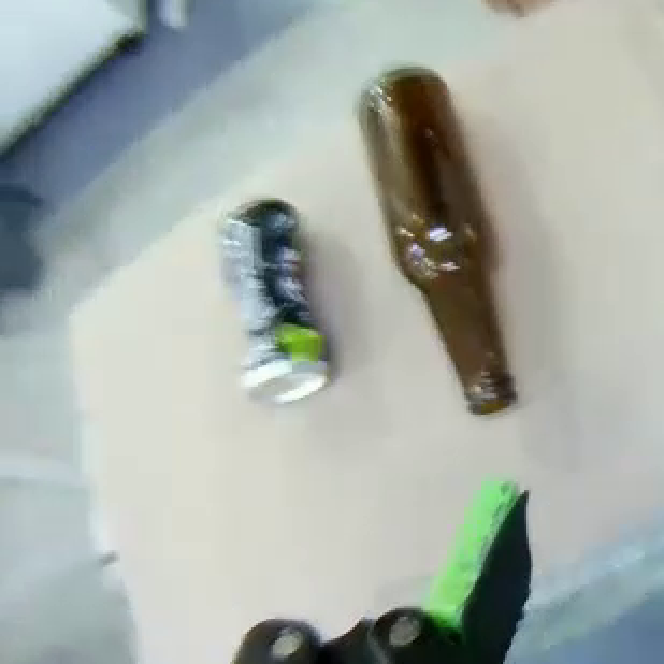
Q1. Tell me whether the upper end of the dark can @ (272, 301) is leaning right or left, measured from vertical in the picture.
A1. left

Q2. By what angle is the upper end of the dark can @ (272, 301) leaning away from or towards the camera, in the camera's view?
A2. away from the camera by 23°

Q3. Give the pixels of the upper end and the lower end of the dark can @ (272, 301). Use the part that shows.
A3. (254, 201) and (295, 400)

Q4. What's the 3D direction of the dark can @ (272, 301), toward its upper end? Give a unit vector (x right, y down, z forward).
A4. [-0.23, -0.91, 0.34]

